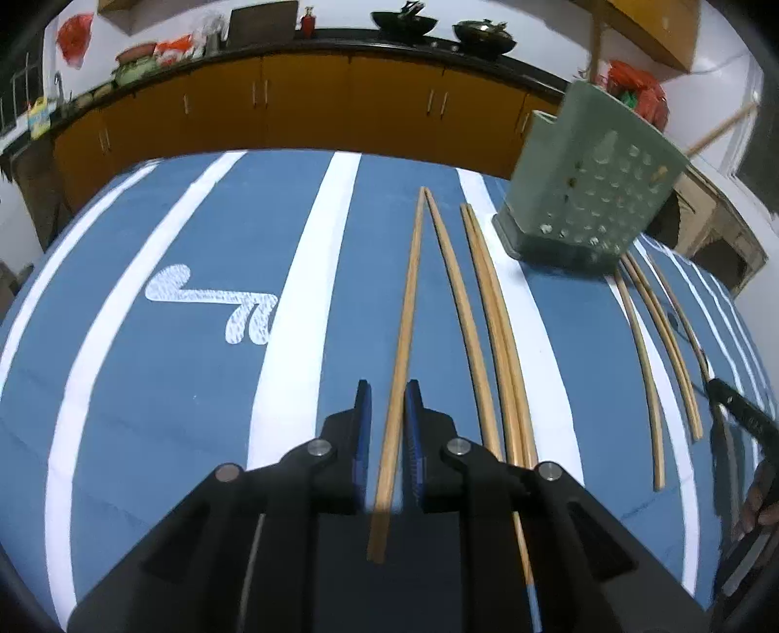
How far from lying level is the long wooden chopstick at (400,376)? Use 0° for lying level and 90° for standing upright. 0°
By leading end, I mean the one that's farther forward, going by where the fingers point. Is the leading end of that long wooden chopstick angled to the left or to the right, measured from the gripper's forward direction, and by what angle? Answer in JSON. {"direction": "right", "degrees": 10}
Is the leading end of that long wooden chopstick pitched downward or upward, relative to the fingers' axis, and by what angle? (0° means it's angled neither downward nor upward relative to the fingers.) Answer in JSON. {"direction": "up", "degrees": 36}
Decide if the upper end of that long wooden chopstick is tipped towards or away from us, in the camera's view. Away
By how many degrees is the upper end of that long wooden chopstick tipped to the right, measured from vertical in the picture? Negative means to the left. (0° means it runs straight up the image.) 7
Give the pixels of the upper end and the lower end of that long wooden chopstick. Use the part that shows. (422,187) and (373,562)
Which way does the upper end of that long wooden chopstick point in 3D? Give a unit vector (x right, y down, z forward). (0.13, -0.77, 0.62)
